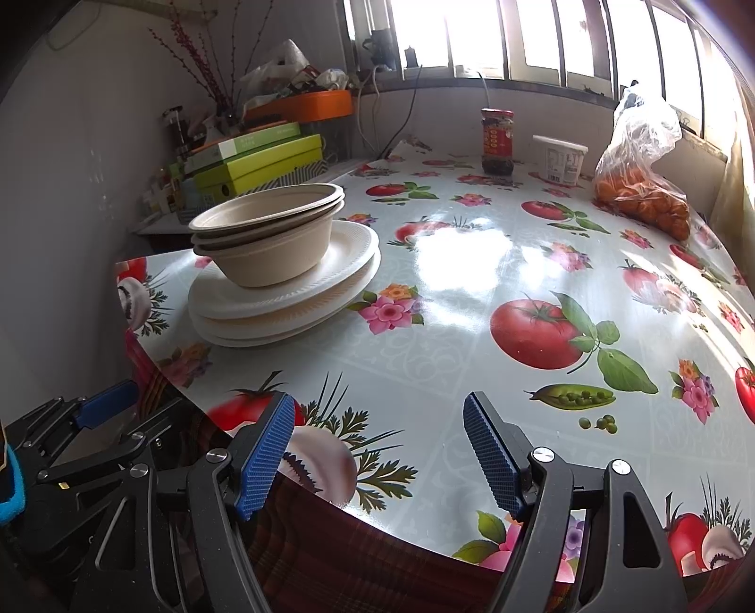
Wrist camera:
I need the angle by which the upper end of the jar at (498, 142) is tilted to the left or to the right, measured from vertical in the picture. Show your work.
Ends: upper (498, 108); lower (496, 175)
Result: 2° right

